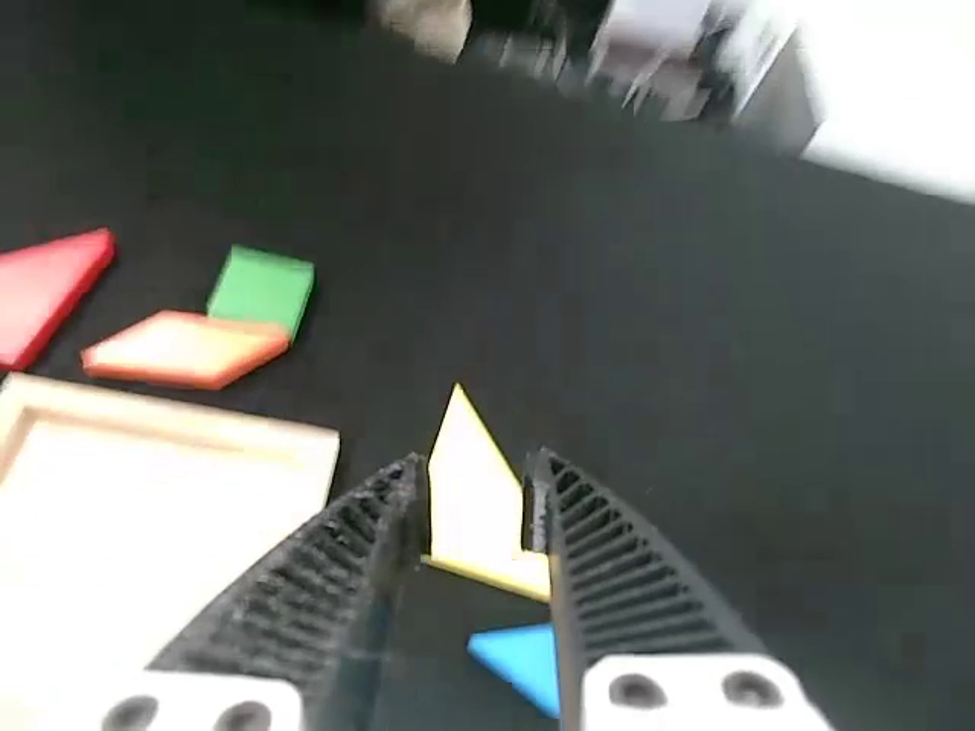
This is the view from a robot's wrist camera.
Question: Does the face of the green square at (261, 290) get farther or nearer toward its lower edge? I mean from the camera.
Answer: nearer

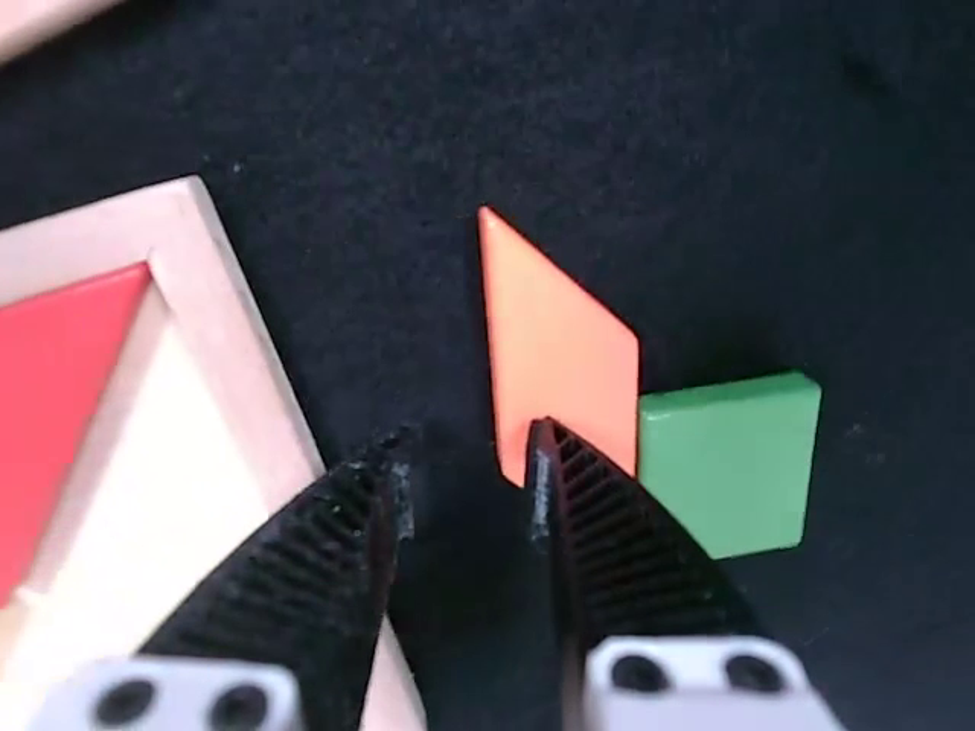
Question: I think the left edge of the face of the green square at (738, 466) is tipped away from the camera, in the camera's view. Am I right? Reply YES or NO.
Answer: NO

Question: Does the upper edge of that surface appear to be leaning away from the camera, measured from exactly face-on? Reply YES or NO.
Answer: NO

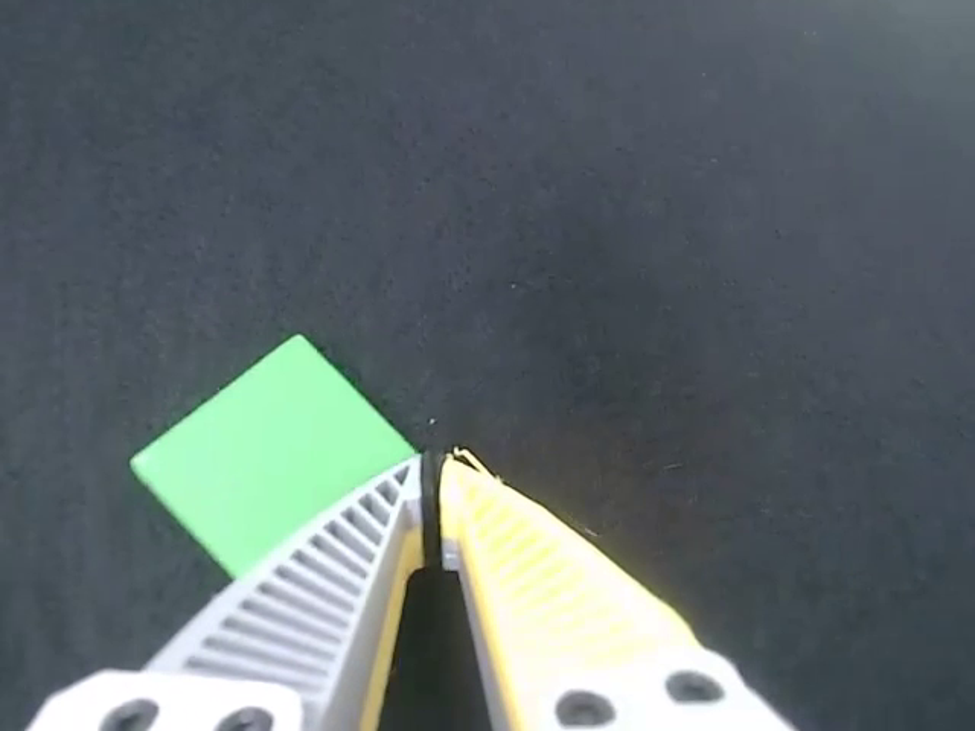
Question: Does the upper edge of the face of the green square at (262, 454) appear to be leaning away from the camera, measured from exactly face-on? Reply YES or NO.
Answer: YES

